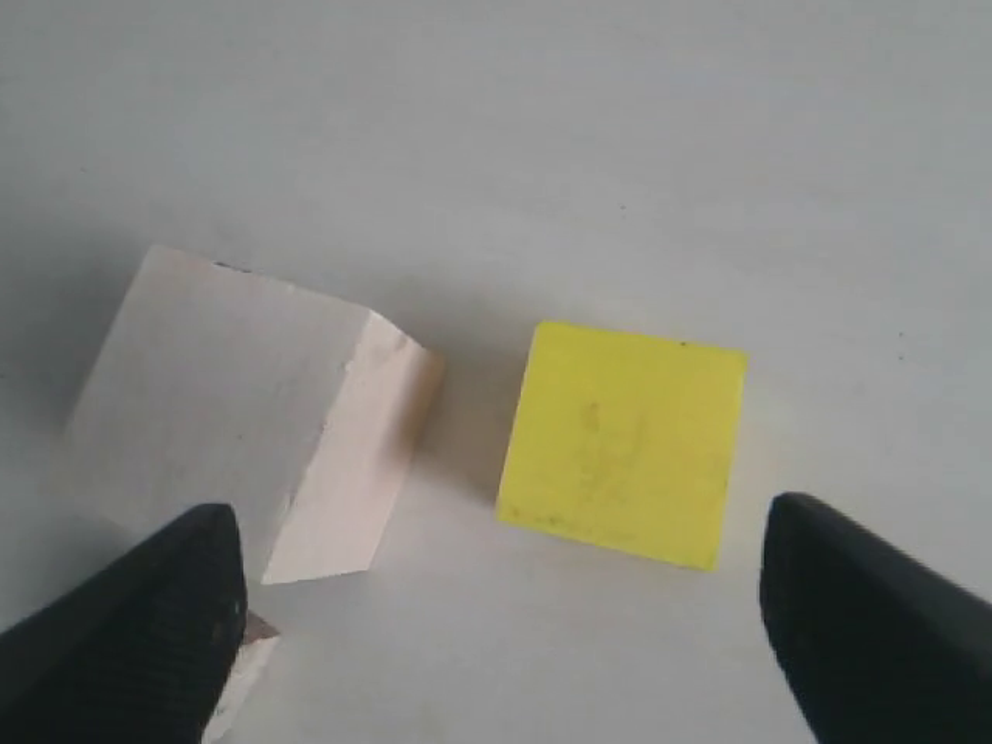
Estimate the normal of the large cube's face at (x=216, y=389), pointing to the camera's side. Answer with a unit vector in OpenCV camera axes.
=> [-0.22, -0.24, -0.94]
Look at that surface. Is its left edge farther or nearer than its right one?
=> farther
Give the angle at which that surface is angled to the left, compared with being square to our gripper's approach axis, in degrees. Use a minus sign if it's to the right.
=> 18
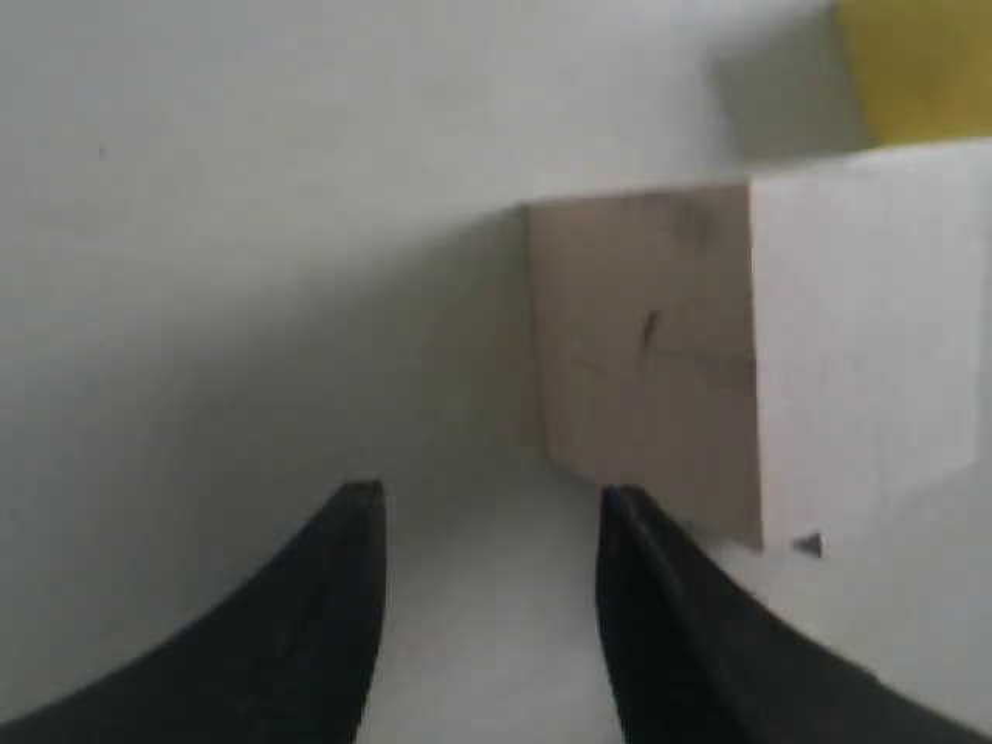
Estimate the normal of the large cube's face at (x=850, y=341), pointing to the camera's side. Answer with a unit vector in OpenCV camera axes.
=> [0.54, 0.12, -0.83]
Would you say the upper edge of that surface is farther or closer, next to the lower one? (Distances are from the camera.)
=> closer
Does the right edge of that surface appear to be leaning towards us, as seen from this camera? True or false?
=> false
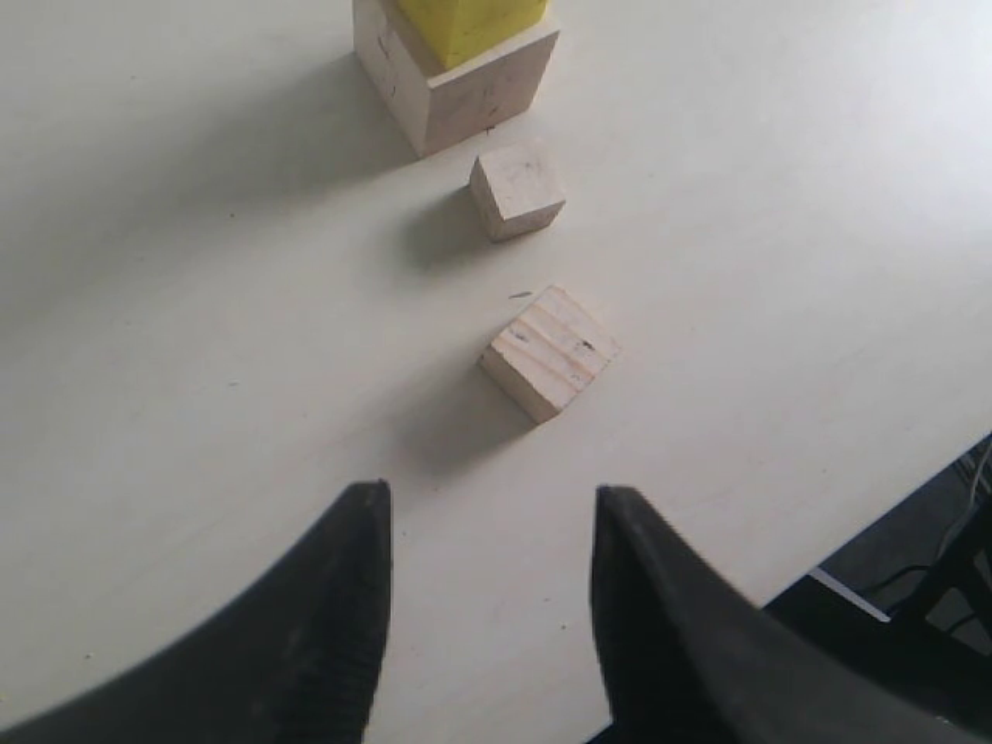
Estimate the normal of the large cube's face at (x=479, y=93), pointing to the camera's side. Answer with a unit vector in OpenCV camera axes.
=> [0.51, 0.86, -0.08]
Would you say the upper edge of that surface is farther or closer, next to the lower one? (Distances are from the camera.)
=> closer
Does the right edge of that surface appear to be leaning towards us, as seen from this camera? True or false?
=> false
